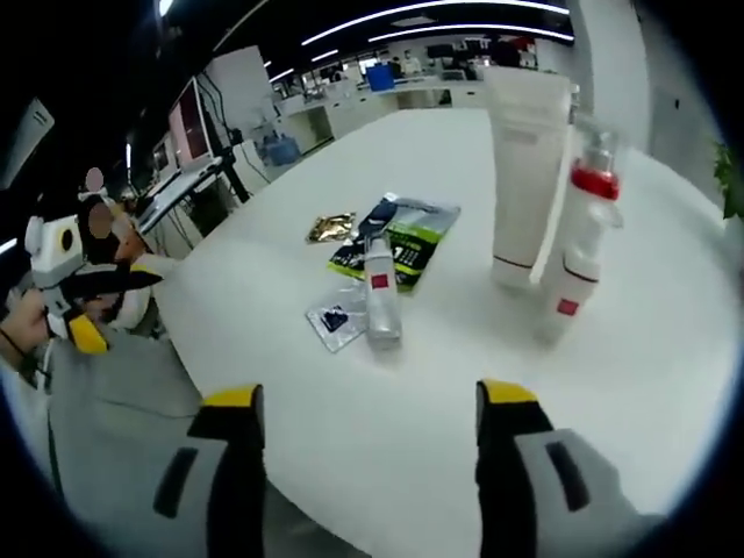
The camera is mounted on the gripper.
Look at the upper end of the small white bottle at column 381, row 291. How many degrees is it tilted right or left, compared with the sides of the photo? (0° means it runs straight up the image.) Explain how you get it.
Ends: upper column 375, row 235; lower column 387, row 347
Result: left by 6 deg
